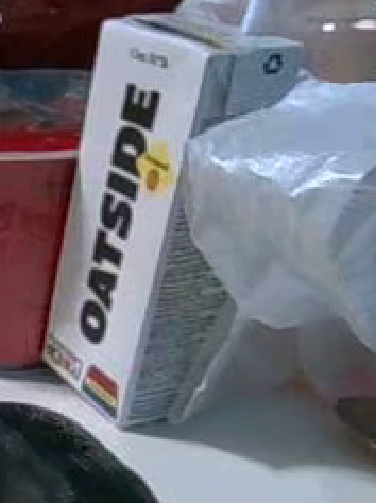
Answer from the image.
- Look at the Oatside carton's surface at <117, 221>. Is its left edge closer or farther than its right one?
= farther
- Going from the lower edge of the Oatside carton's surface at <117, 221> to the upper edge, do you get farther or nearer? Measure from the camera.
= nearer
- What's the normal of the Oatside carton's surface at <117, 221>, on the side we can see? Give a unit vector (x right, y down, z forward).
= [-0.74, 0.13, -0.66]
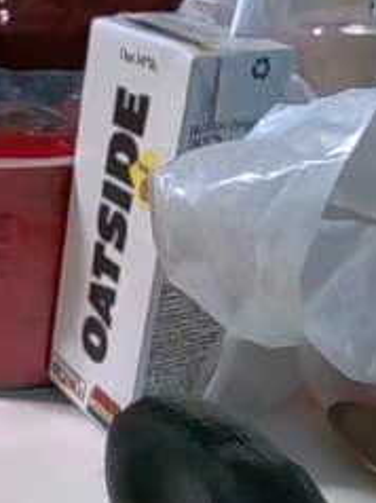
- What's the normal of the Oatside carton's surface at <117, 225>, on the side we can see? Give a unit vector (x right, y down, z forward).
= [-0.76, 0.14, -0.63]
